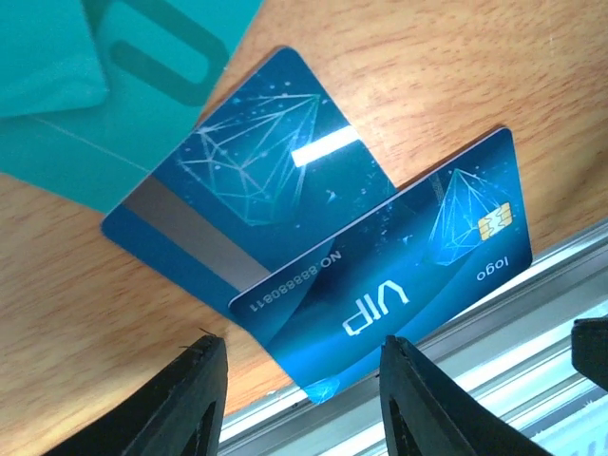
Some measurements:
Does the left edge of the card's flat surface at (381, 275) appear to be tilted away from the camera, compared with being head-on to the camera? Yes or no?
No
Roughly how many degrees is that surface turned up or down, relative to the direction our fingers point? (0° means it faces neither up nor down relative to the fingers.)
0 degrees
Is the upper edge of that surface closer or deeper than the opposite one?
Closer
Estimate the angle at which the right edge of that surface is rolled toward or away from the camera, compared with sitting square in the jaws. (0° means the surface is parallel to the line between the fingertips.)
18 degrees away
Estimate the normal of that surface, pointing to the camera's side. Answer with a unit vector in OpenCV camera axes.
(0.30, 0.43, -0.85)
